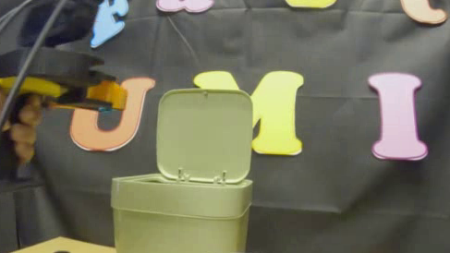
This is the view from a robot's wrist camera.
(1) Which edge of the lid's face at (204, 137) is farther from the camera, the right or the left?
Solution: the left edge
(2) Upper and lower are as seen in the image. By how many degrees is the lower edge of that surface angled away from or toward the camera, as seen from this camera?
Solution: toward the camera by 3°
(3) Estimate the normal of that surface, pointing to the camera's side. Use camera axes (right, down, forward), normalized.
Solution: x=-0.18, y=-0.09, z=-0.98
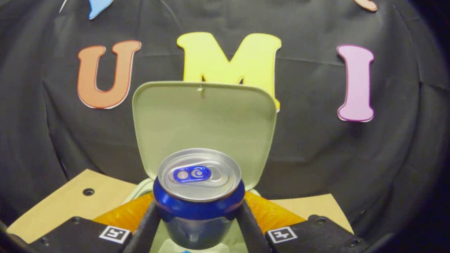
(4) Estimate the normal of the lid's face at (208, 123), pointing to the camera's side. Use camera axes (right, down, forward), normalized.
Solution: x=-0.02, y=0.38, z=-0.93
